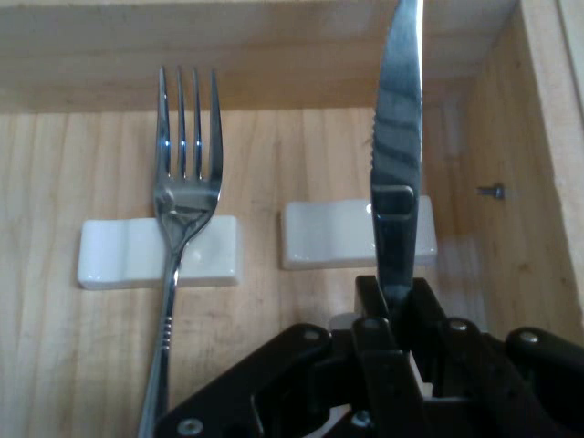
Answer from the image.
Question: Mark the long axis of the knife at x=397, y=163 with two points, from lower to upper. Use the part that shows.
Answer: x=394, y=315 and x=402, y=0

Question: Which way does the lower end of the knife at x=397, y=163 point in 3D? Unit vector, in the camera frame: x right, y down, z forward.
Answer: [0.02, 0.97, 0.23]

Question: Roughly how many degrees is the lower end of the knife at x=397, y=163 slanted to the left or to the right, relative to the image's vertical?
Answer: 1° left

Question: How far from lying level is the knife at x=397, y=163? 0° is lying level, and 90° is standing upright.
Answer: 31°

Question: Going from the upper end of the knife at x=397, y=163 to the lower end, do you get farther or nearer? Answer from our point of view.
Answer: farther

